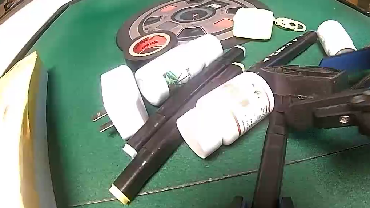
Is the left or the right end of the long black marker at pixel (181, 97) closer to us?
Left.
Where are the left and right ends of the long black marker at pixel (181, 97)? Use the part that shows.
(125, 152) and (243, 46)
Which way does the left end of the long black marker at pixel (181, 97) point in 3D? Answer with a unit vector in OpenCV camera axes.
x=-0.65, y=0.60, z=-0.46
